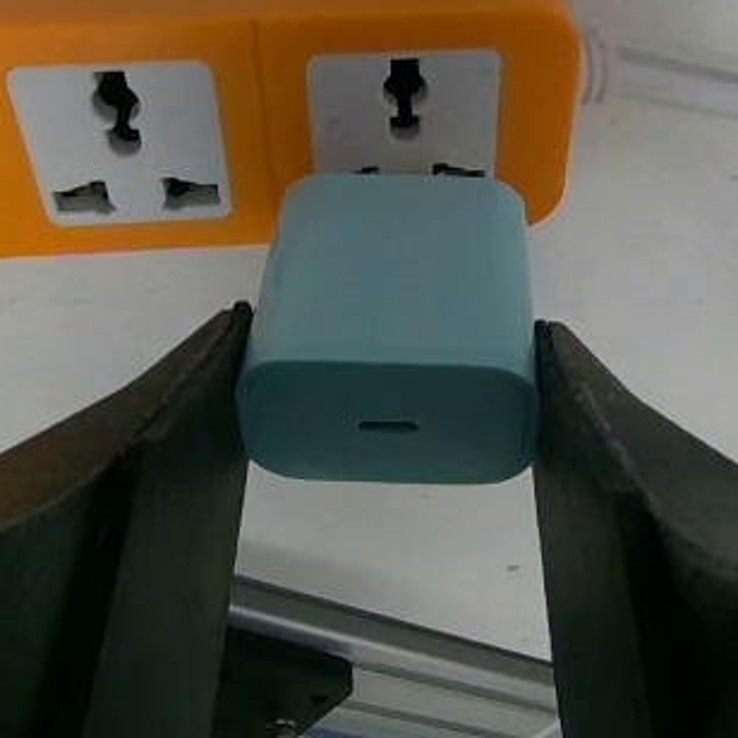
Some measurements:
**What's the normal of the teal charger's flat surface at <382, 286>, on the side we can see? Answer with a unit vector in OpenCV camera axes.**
[-0.02, -0.68, -0.73]

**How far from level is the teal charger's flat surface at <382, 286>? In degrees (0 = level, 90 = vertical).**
90°

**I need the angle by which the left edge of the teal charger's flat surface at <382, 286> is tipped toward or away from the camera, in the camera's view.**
1° away

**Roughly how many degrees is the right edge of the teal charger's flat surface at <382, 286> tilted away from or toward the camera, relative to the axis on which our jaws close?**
1° away

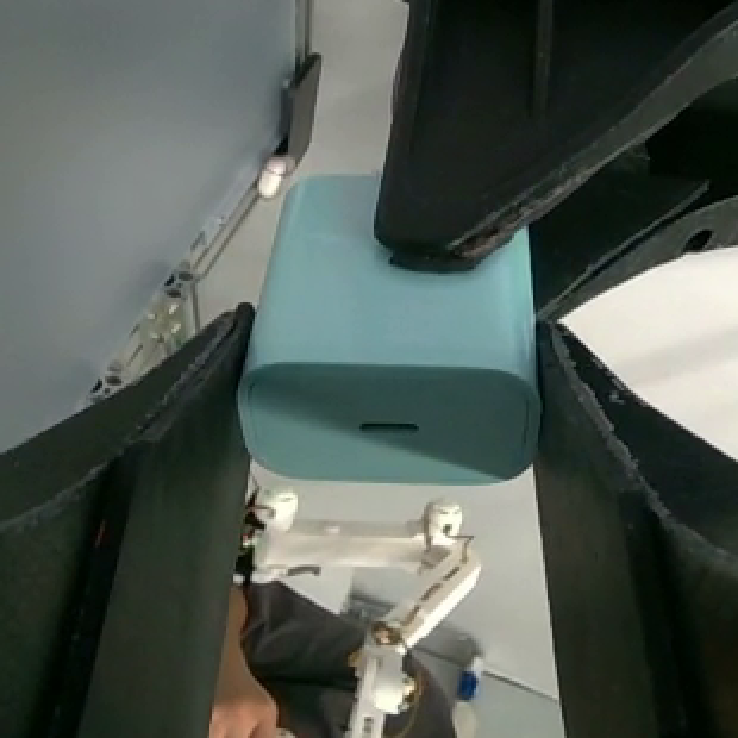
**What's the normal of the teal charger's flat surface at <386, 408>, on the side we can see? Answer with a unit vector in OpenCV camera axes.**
[-0.08, 0.73, -0.68]

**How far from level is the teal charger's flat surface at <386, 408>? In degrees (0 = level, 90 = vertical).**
75°

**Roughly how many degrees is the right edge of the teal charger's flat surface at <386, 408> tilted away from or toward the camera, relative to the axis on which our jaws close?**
1° toward

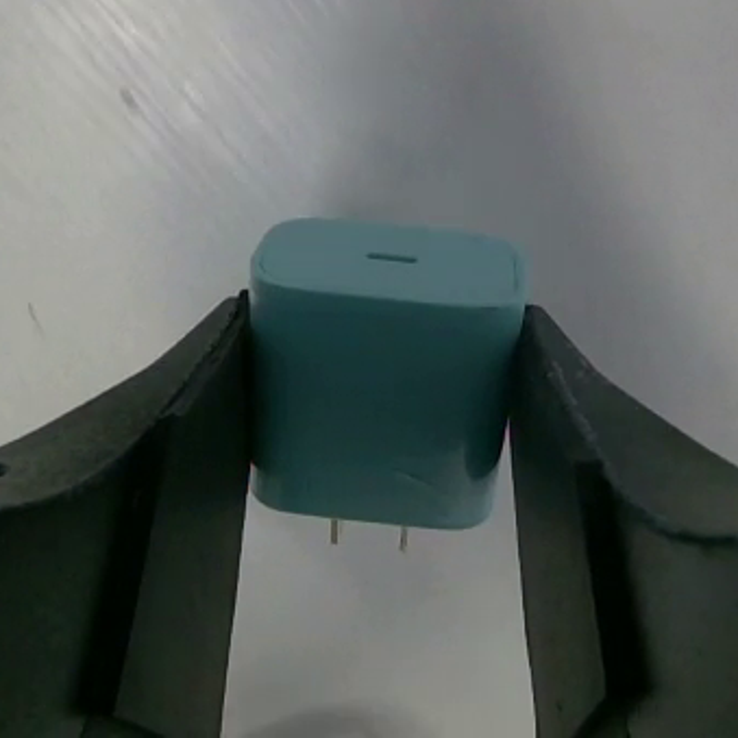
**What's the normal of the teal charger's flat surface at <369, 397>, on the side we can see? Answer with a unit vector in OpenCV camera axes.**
[-0.08, 0.53, -0.85]

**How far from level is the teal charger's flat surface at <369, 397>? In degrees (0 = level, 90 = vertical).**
3°

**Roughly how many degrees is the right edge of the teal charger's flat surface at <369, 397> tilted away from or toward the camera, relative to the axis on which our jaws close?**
0°

